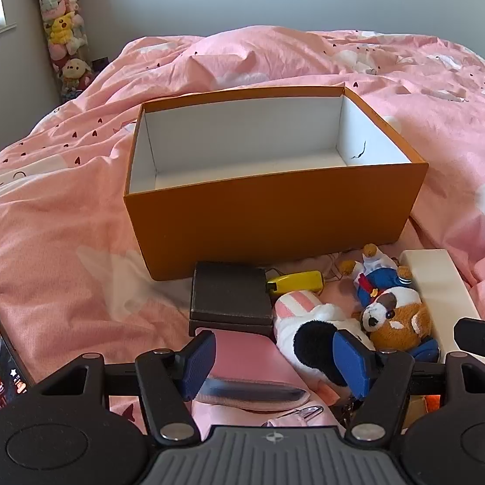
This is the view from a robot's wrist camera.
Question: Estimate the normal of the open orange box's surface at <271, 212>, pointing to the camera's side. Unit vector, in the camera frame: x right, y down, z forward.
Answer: [0.18, 0.71, -0.68]

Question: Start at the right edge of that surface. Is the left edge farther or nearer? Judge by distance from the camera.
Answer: nearer

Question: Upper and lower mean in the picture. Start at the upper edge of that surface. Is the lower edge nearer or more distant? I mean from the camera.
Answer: more distant

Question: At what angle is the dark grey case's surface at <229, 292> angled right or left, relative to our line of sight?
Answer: right by 11 degrees

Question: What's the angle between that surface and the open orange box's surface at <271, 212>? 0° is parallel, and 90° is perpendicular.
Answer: 81 degrees

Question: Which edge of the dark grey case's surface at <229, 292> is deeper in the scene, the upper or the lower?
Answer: upper

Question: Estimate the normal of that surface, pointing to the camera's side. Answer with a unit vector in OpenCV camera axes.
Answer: [0.16, -0.81, -0.57]

